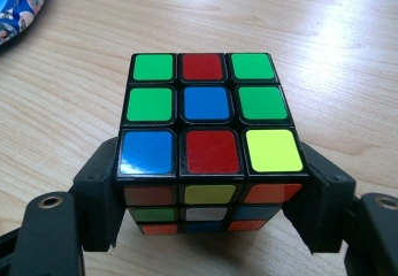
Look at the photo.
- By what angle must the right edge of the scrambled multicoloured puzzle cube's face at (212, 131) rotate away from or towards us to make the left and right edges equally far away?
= Turn it towards us by 7 degrees
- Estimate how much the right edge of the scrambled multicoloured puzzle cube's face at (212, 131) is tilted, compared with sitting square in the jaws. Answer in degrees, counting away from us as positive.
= 0
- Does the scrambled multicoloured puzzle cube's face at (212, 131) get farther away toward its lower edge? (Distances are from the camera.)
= Nope
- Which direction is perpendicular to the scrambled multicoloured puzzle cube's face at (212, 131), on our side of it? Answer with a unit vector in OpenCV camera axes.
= (0.07, -0.50, -0.86)
